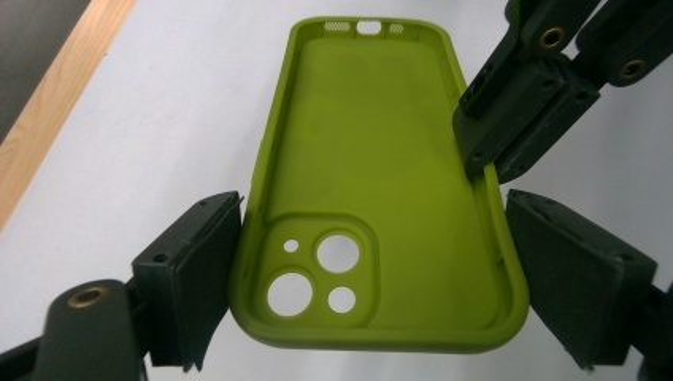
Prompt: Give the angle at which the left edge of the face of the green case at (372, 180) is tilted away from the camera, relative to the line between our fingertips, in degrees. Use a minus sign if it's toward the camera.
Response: 1

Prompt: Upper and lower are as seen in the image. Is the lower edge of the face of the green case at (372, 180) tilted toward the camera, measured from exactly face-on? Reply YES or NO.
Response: YES

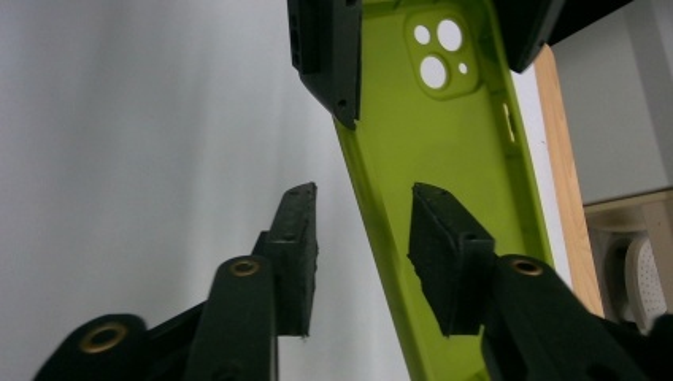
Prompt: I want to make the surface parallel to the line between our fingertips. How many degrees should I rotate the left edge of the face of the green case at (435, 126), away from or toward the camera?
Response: Turn it away from the camera by 21 deg

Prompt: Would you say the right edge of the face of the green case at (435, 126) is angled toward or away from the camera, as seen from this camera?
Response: Away

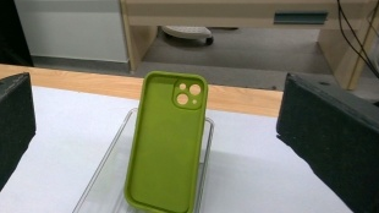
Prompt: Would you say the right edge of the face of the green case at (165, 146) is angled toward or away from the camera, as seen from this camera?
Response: Toward

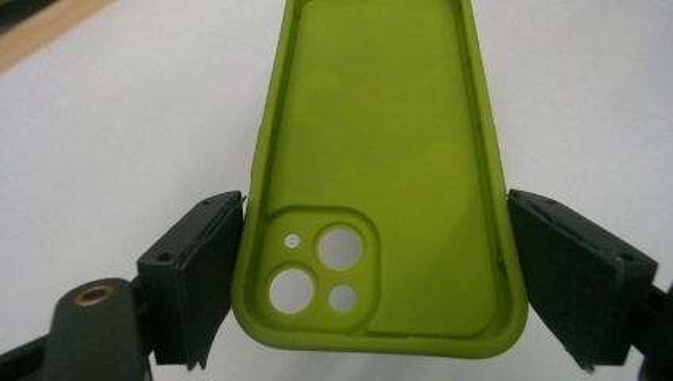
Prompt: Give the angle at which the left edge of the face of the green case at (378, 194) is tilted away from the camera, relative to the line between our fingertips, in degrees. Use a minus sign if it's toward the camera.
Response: 2

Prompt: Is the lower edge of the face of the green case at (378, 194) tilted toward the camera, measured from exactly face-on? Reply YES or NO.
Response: YES

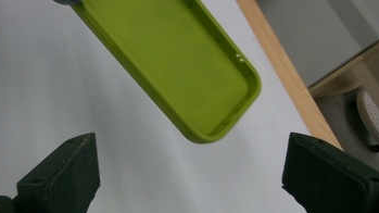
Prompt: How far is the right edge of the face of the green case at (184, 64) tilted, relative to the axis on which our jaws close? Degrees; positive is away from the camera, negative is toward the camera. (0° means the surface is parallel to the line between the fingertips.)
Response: 20

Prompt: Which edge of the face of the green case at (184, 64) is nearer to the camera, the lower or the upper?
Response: Lower

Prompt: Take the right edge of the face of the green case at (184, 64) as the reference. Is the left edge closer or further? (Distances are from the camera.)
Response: Closer

